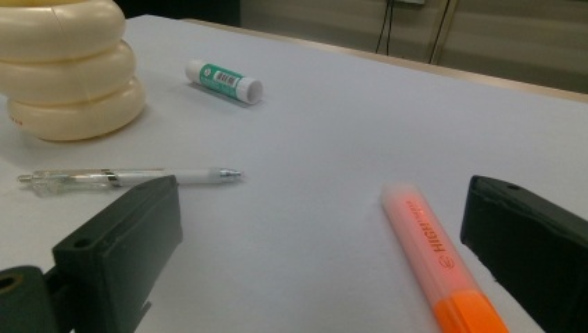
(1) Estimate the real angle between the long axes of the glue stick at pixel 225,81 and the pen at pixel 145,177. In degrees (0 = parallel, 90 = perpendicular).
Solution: 40 degrees.
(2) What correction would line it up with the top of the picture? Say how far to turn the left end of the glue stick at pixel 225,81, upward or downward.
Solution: Turn it downward by 20 degrees.
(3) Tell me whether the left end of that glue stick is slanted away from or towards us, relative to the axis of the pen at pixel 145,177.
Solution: Away from us.
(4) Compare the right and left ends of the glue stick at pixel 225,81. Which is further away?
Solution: The left end.
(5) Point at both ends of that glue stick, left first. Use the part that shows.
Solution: 186,67 and 261,94
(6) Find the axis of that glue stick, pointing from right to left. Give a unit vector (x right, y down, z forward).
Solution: (-0.82, -0.38, 0.43)
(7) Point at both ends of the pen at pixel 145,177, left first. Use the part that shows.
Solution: 18,182 and 240,173
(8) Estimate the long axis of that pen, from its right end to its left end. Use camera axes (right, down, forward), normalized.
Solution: (-1.00, 0.04, -0.09)
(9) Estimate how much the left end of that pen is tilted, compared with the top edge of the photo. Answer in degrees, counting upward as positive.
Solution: -2
